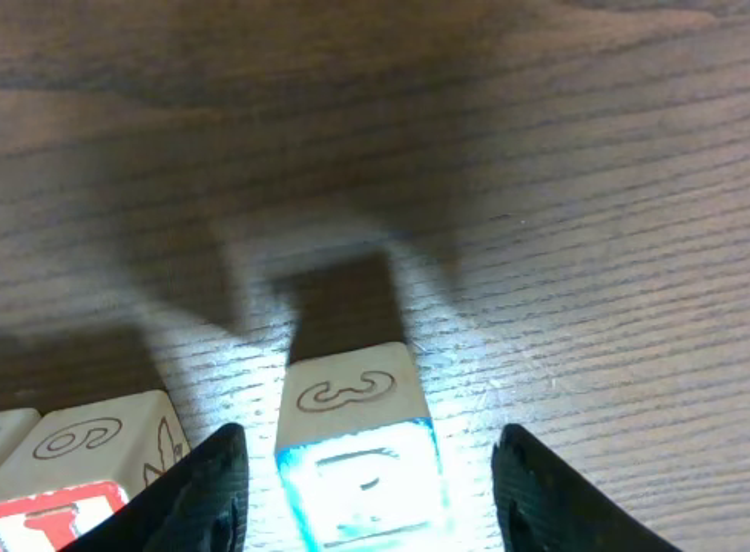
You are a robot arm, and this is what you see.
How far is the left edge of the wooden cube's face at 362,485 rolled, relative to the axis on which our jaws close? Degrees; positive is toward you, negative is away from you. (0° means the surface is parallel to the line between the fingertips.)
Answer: 5
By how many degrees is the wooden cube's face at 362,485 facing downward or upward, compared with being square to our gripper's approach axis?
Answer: 9° up
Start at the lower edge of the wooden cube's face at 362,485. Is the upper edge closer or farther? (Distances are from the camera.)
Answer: Closer
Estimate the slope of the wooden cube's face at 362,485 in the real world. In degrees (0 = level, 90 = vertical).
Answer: 2°
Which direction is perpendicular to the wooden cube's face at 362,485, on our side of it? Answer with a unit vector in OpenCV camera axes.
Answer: x=0.10, y=0.29, z=-0.95
